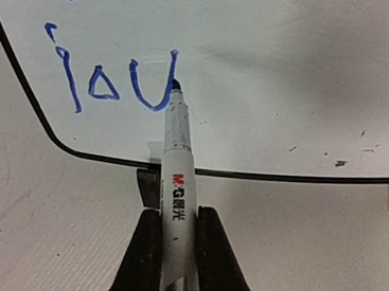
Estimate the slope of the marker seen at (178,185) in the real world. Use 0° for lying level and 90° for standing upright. 28°.
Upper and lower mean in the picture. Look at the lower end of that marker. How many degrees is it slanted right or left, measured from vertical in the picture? 0°.
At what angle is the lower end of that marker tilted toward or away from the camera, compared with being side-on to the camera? Toward by 42°.
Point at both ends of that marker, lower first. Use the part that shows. (179,290) and (178,79)
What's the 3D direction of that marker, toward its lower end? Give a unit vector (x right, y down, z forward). (0.04, 0.72, -0.69)
